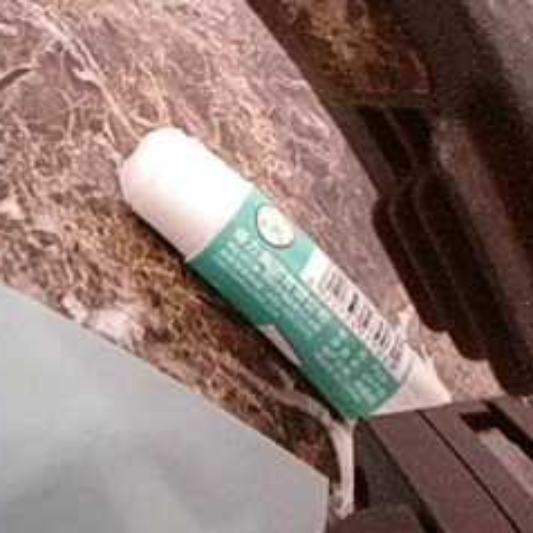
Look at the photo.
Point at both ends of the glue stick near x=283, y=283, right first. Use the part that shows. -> x=420, y=429 and x=132, y=152
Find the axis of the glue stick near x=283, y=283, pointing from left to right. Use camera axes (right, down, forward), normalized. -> [0.73, 0.66, 0.16]
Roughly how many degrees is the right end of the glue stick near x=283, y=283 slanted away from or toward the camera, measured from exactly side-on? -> Away from the camera by 12°.
